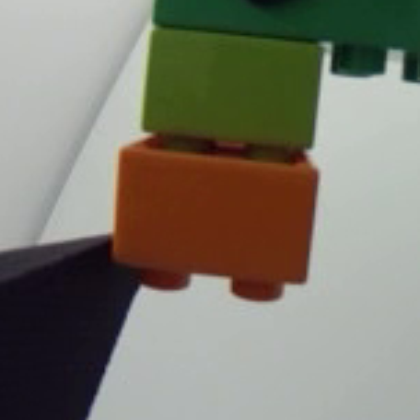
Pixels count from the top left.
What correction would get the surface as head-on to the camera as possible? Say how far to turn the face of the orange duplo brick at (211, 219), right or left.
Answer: Turn it 6 deg right.
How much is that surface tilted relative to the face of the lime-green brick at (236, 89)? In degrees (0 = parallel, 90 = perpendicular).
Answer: 1 deg.
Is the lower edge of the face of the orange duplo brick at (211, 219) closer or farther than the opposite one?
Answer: Farther.
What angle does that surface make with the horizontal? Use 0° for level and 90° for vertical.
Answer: 60 deg.
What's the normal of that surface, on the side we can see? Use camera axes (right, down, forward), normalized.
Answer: x=-0.10, y=0.17, z=-0.98
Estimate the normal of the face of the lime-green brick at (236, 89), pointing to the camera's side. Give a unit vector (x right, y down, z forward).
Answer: x=-0.08, y=0.17, z=-0.98
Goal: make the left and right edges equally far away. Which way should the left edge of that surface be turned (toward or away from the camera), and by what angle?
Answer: Turn it 2 deg toward the camera.
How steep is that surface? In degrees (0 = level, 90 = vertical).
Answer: 60 deg.
